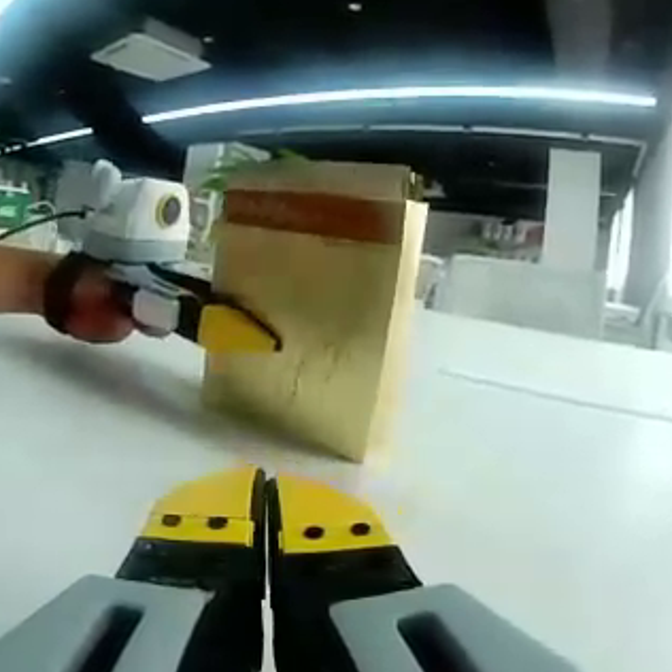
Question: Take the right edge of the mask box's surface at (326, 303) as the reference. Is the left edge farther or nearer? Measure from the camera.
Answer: farther

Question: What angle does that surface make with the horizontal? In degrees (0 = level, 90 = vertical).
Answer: 89 degrees

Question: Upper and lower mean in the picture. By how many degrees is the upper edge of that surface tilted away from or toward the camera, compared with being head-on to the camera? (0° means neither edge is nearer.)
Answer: toward by 4 degrees

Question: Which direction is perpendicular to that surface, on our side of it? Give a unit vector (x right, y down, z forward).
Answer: (-0.47, 0.12, -0.87)

